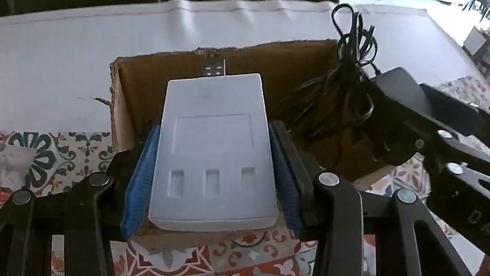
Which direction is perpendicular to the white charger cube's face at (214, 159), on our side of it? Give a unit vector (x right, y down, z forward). (0.03, -0.48, -0.88)
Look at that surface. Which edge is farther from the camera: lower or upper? upper
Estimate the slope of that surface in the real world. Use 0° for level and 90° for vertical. 8 degrees
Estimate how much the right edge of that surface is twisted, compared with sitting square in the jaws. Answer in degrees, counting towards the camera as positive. 4
